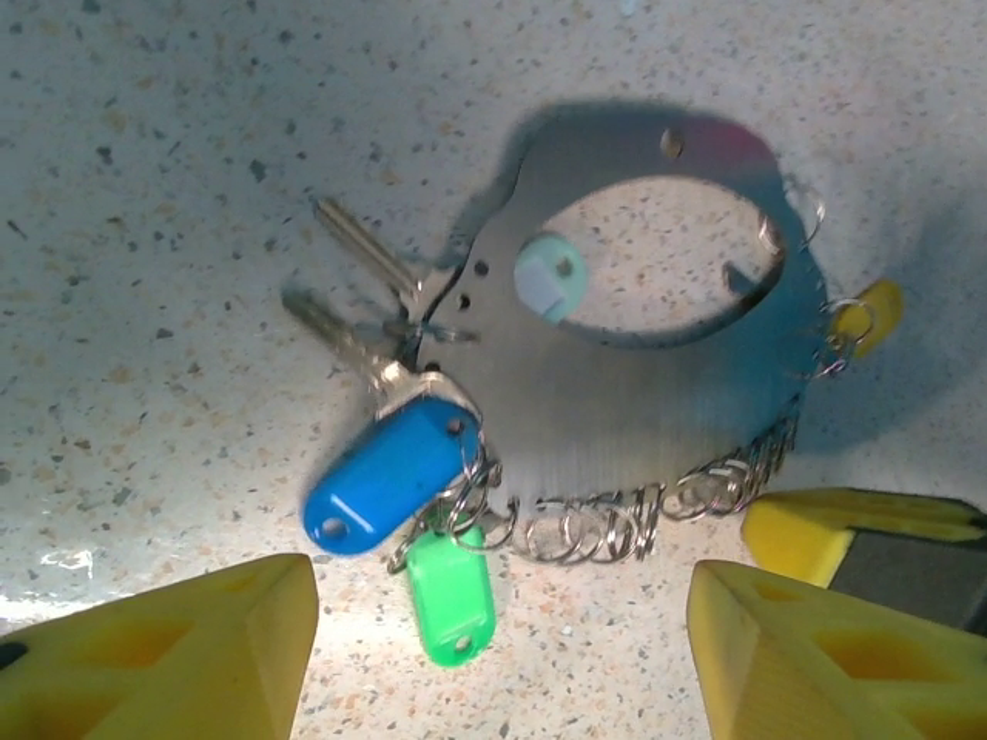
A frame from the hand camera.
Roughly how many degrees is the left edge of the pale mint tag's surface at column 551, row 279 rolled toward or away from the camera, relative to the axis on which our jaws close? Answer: 33 deg toward the camera
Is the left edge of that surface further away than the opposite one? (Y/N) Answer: N
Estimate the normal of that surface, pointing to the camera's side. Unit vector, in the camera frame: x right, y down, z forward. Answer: (0.52, 0.16, -0.84)
